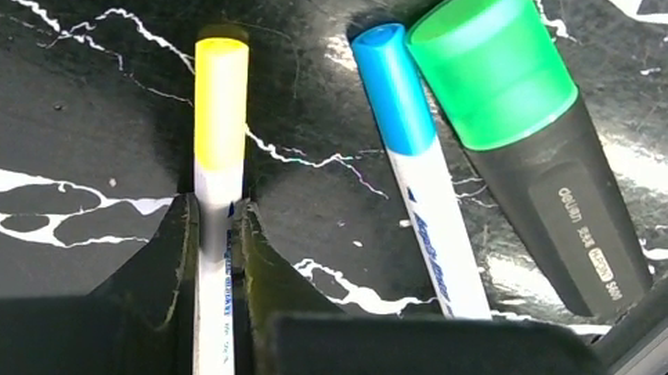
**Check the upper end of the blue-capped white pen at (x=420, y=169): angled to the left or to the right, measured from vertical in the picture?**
to the left

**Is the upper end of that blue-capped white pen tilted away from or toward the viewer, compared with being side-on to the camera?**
toward the viewer

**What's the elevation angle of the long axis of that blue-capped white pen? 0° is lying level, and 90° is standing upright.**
1°

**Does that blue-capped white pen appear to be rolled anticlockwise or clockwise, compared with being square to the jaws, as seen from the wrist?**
anticlockwise

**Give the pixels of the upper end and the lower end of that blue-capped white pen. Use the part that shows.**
(x=372, y=28) and (x=469, y=321)

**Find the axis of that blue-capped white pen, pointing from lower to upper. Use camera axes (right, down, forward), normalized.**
(-0.32, -0.75, -0.58)

